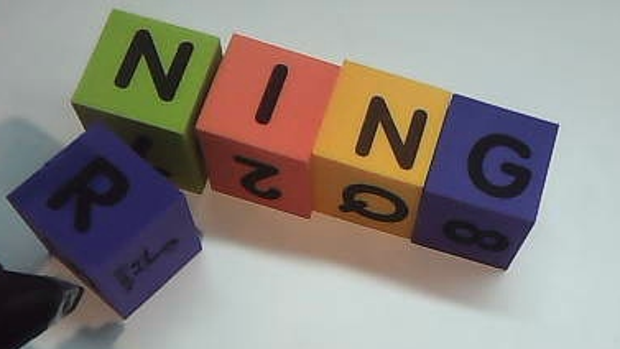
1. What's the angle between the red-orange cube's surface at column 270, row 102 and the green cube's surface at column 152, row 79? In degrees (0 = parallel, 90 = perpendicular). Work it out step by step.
Normal (right, down, forward): (0.01, -0.50, -0.86)
Other normal: (0.00, -0.51, -0.86)
Result: 1°
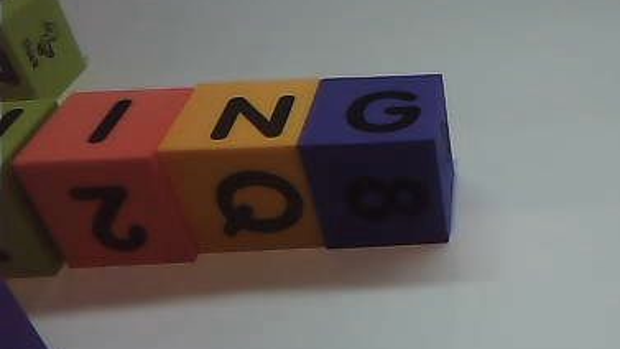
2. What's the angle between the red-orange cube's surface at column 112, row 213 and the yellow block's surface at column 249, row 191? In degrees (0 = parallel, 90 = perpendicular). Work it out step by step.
Normal (right, down, forward): (-0.18, 0.57, -0.80)
Other normal: (-0.17, 0.58, -0.80)
Result: 1°
